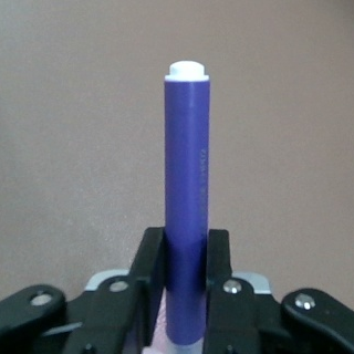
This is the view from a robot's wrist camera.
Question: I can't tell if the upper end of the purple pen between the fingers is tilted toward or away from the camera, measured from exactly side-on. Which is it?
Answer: toward

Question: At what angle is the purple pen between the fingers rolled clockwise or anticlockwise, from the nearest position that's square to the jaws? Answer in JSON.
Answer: {"direction": "clockwise", "degrees": 2}

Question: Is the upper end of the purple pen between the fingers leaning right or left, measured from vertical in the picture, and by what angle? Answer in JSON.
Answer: {"direction": "right", "degrees": 1}

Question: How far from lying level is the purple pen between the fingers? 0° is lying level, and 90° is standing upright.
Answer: 41 deg

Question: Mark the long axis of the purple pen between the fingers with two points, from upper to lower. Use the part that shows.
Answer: x=189, y=61 and x=185, y=351

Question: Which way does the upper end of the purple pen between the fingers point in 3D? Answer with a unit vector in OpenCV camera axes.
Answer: (0.00, -0.96, -0.28)

